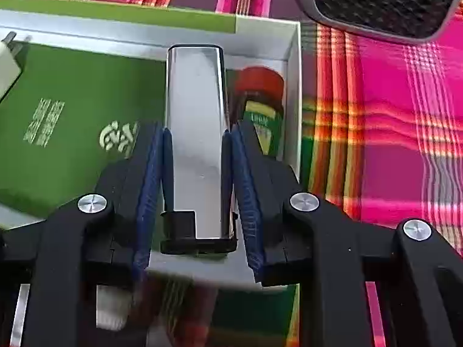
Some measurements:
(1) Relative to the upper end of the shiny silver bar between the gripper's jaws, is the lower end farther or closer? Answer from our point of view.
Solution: Closer
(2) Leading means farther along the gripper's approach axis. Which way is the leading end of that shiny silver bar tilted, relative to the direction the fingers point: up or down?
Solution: Up
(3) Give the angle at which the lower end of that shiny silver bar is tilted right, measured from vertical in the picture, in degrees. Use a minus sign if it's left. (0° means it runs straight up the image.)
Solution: 1
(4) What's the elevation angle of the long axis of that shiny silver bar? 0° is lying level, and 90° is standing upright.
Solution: 8°
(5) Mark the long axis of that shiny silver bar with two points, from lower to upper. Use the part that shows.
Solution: (198, 252) and (195, 44)
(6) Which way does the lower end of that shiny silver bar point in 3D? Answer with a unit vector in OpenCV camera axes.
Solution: x=0.06, y=0.97, z=-0.25
